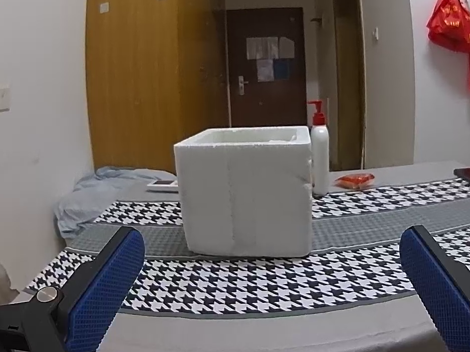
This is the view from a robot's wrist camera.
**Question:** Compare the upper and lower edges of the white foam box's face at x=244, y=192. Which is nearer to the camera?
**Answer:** The upper edge.

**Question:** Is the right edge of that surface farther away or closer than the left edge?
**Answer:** Closer.

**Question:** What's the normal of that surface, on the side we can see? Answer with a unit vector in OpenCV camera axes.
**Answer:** [-0.19, 0.28, -0.94]

